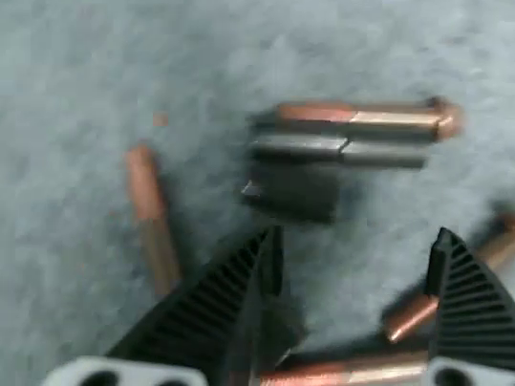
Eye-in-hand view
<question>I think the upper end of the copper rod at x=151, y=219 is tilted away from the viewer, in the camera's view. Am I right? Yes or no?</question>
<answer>yes</answer>
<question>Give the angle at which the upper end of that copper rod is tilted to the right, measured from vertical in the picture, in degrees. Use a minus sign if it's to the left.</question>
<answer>-14</answer>
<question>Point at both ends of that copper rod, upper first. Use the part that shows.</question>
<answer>x=133, y=146 and x=168, y=294</answer>
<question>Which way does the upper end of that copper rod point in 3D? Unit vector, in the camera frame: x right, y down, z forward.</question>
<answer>(-0.31, -0.88, 0.35)</answer>
